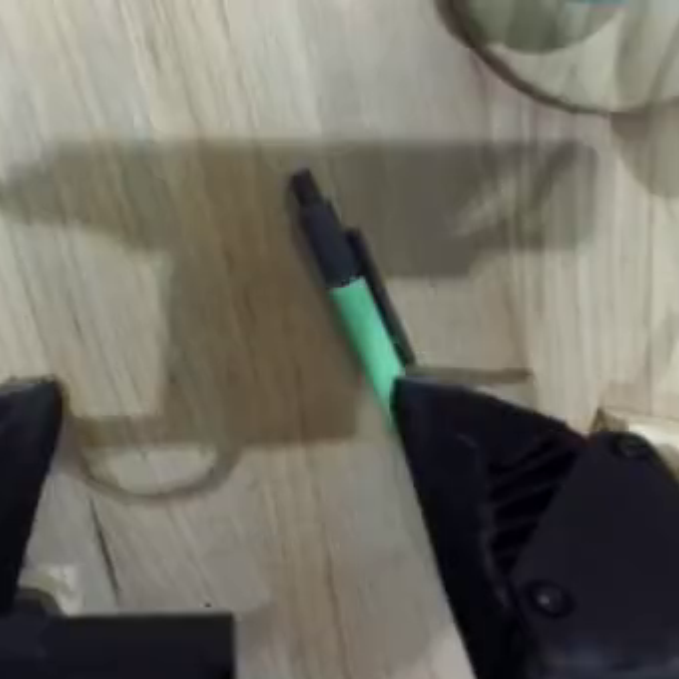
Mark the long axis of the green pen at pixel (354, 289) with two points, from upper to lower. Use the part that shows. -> (298, 172) and (410, 405)
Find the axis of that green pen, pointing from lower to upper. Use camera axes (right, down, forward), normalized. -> [-0.42, -0.86, -0.28]
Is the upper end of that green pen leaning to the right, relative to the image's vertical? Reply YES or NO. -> NO
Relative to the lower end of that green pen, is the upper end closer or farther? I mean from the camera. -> closer
